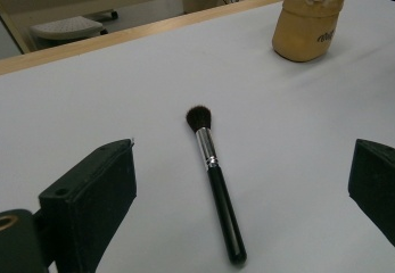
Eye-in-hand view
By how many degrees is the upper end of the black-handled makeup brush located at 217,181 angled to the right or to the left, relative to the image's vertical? 16° left
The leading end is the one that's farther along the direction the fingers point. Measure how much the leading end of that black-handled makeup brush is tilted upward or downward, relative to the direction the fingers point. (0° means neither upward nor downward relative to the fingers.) 30° up
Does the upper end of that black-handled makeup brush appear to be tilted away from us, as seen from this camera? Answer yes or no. yes
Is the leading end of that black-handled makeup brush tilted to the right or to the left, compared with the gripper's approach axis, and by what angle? 16° left
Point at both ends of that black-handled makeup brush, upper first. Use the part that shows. 195,106 and 240,264
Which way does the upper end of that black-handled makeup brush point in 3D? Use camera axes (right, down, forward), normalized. (-0.18, -0.71, 0.67)
